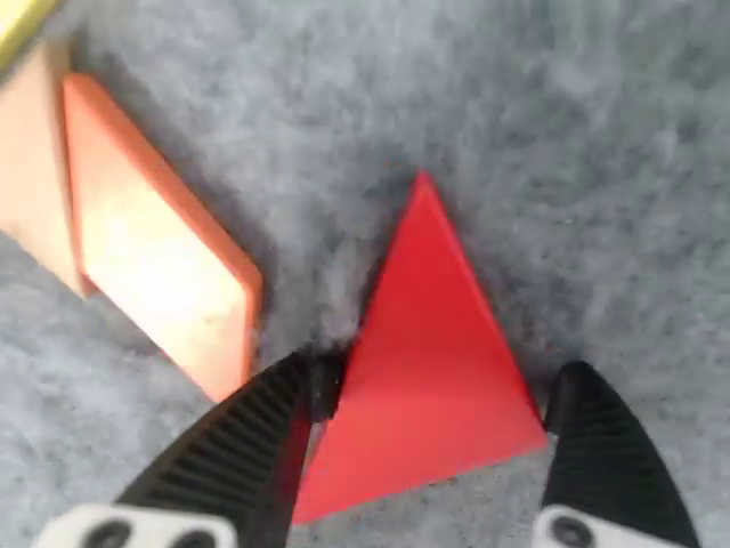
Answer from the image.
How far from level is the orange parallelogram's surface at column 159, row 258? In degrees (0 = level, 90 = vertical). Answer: 1°
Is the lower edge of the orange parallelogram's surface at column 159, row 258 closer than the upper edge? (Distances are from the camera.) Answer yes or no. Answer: No
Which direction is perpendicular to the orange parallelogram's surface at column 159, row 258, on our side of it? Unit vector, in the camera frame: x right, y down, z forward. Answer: x=-0.07, y=0.45, z=-0.89
